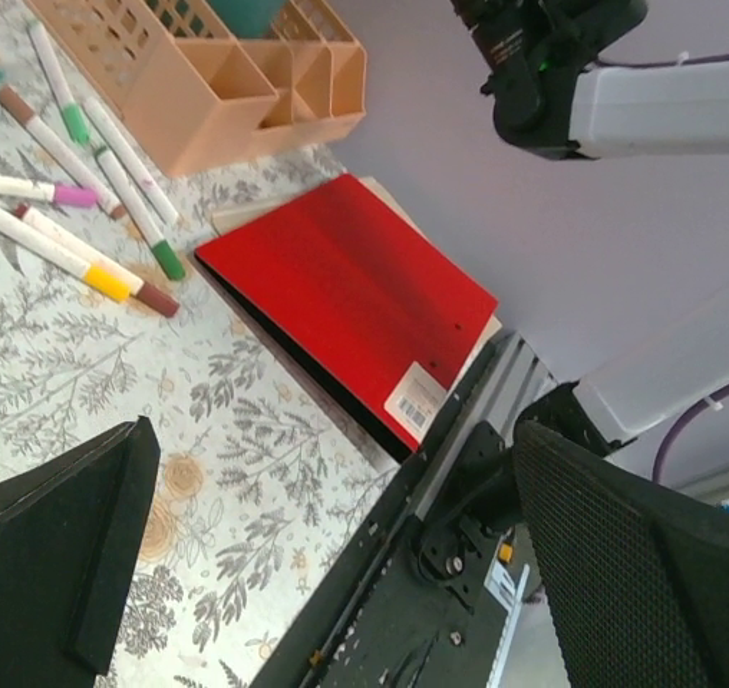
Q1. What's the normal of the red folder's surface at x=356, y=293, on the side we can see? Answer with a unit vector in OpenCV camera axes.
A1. x=0.55, y=-0.61, z=-0.57

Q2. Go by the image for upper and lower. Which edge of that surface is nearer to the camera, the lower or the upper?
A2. lower

